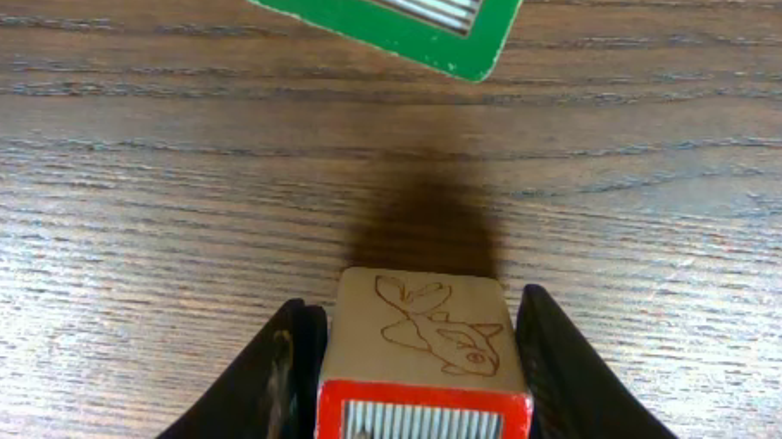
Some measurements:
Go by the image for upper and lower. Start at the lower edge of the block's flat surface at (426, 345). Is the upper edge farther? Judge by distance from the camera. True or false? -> true
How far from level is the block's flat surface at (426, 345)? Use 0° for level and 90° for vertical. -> 90 degrees
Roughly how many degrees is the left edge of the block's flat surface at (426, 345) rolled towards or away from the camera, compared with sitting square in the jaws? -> 4 degrees towards the camera
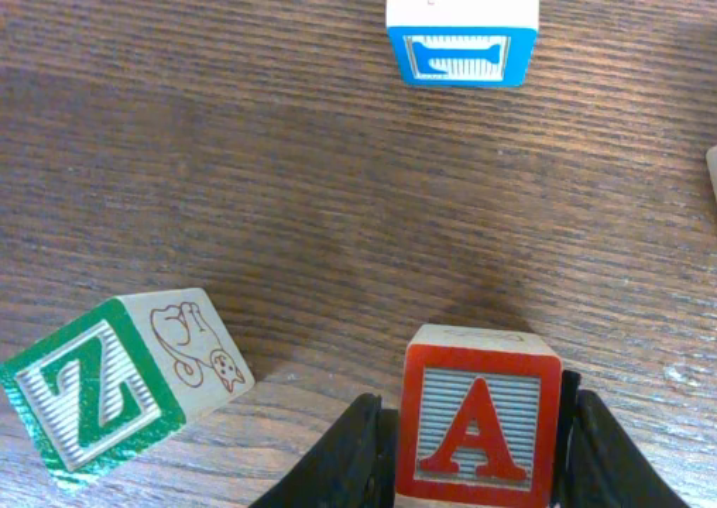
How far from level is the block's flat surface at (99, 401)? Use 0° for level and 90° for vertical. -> 0 degrees
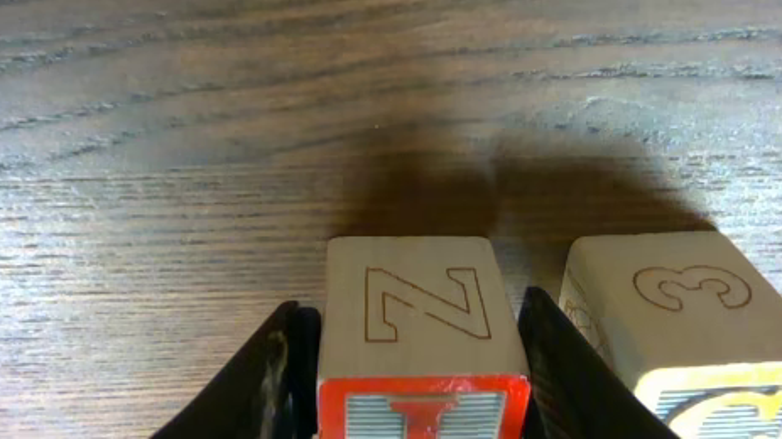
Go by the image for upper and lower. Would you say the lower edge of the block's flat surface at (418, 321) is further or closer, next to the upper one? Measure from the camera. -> closer
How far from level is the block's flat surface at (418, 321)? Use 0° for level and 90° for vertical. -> 89 degrees
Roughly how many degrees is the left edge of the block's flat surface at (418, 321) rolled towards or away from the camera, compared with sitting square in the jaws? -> 1 degree towards the camera
